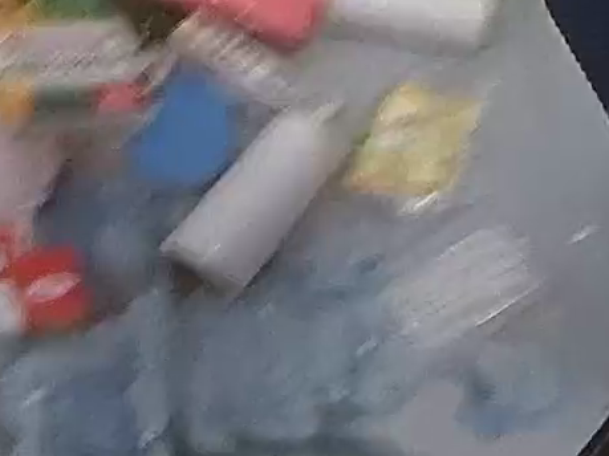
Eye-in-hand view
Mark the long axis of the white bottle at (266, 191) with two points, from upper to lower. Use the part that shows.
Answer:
(340, 102) and (188, 277)
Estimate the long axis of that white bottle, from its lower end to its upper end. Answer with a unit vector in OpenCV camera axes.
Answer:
x=0.55, y=-0.75, z=0.37
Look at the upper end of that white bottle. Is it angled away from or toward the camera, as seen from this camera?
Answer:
Away.
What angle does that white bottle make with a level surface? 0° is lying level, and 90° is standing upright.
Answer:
2 degrees.
